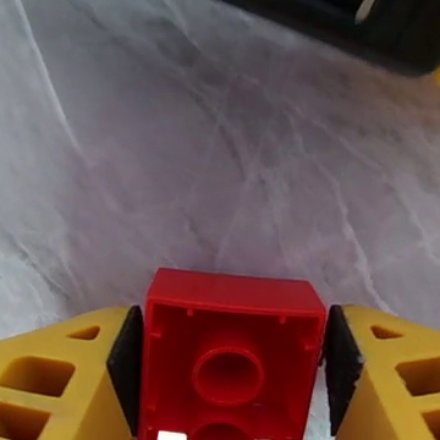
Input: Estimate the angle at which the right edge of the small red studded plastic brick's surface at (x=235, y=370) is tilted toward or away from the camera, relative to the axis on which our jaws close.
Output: 1 deg away from the camera
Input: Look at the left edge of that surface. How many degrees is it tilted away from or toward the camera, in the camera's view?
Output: 1 deg toward the camera
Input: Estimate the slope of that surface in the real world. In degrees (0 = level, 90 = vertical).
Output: 1 deg
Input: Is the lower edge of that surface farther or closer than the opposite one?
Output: Farther
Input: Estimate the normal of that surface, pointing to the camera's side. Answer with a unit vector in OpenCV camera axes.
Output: (-0.01, 0.22, -0.98)
